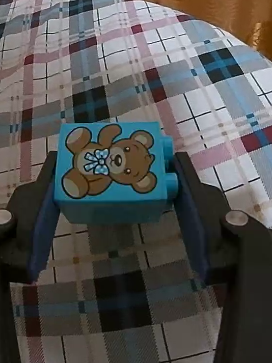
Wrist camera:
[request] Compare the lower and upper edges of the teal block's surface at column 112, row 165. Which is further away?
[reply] Upper.
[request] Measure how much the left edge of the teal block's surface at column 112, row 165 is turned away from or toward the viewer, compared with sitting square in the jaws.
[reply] Away by 1 degree.
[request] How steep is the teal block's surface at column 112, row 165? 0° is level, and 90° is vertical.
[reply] 12 degrees.
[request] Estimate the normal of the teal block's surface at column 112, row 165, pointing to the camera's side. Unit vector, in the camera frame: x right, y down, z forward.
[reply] x=0.04, y=-0.35, z=-0.93
